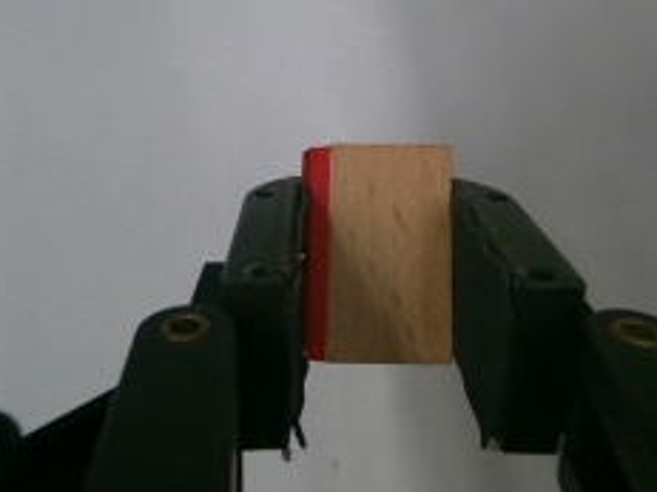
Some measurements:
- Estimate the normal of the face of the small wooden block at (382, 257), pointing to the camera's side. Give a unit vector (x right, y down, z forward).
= x=0.00, y=-0.07, z=-1.00
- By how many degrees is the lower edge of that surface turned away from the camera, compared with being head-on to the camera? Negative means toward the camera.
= -3
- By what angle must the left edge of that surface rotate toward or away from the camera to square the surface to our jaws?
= Turn it toward the camera by 2°
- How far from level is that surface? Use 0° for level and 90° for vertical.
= 4°
